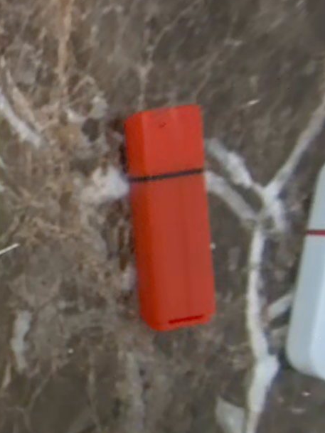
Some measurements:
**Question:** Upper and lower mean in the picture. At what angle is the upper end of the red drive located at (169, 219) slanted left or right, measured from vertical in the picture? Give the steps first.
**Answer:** Ends: upper (157, 108); lower (181, 331)
Result: left by 6 degrees

